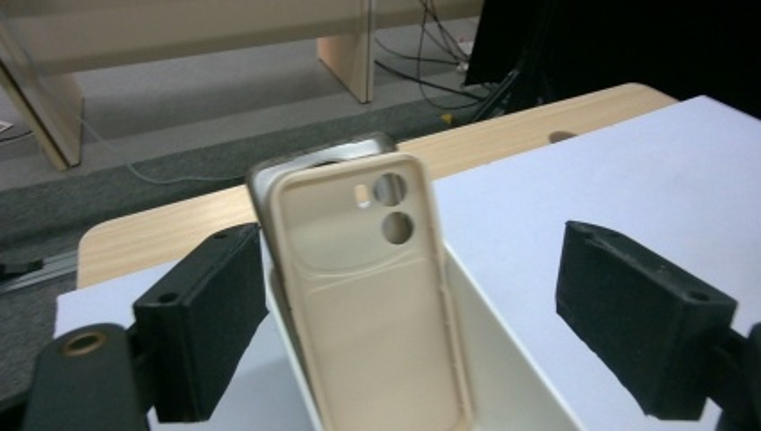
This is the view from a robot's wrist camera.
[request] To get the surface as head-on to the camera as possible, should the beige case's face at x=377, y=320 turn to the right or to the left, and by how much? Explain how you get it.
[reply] Normal (right, down, forward): (0.32, 0.05, -0.95)
Result: Turn it left by 19 degrees
